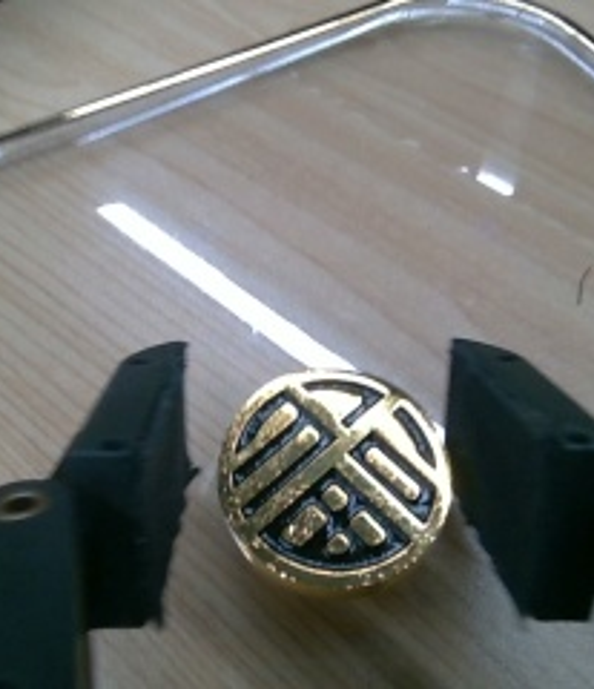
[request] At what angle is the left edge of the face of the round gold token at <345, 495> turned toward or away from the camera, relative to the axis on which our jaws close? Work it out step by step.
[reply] Normal (right, down, forward): [0.01, -0.53, -0.85]
Line between the fingertips: [1.00, 0.01, 0.06]
Result: 2 deg away from the camera.
